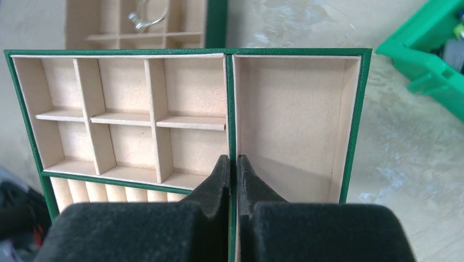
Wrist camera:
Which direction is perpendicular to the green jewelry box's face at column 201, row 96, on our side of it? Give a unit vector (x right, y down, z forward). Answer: [-0.16, 0.26, -0.95]
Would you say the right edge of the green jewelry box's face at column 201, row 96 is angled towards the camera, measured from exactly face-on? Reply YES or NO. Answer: YES
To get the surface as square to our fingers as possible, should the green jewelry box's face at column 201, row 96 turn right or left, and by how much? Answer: turn it 10 degrees right
